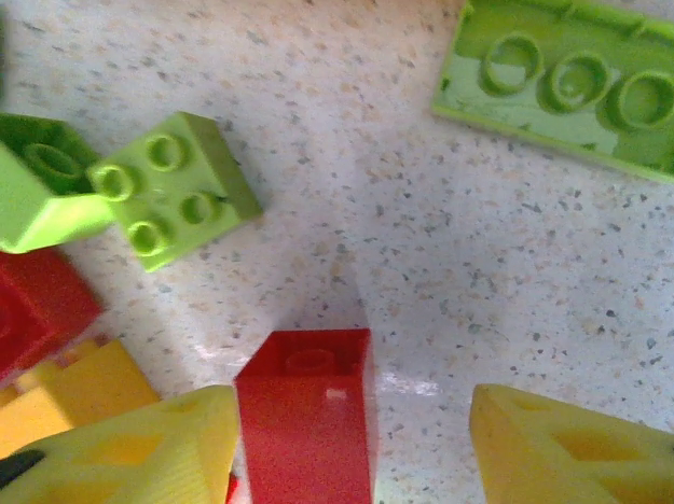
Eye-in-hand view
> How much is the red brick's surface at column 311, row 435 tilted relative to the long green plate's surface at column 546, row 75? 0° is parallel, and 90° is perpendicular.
9°
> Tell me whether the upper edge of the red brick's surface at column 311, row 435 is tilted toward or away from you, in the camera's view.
toward
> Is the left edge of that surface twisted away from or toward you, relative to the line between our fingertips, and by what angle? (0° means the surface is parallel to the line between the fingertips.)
6° away
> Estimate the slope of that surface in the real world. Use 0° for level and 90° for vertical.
2°
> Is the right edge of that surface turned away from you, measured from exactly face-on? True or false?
false
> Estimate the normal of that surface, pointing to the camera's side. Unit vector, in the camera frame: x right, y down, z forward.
(-0.13, 0.17, -0.98)
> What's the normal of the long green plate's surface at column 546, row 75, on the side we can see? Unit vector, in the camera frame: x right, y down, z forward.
(-0.17, 0.32, -0.93)
